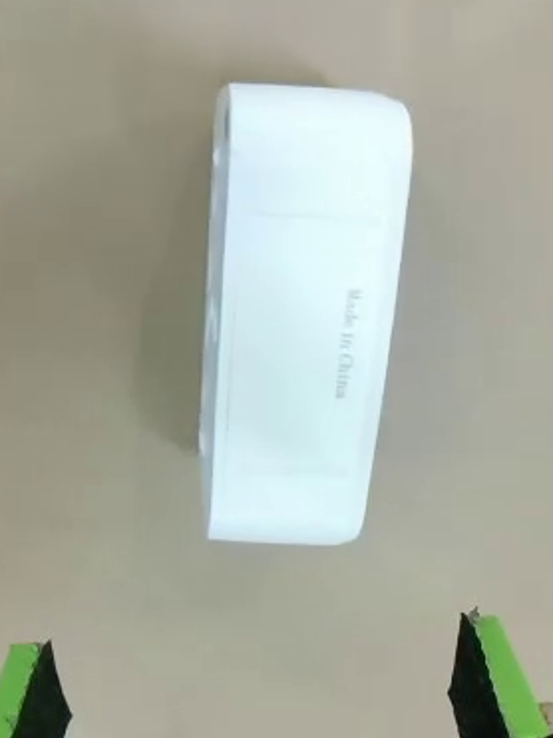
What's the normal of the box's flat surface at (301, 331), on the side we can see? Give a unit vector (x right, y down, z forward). x=0.09, y=0.33, z=-0.94
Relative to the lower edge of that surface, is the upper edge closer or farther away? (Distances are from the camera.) Closer
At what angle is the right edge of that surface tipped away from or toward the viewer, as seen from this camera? Away from the viewer by 7°
